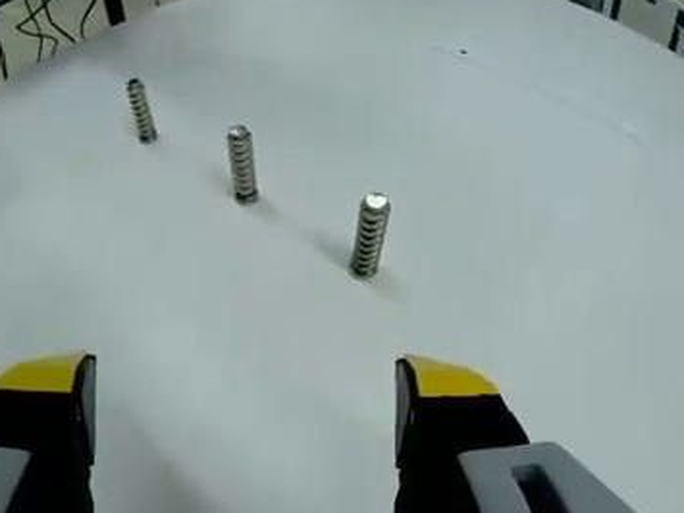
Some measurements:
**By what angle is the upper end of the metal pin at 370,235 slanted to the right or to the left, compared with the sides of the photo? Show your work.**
Ends: upper 378,193; lower 361,277
Result: 12° to the right

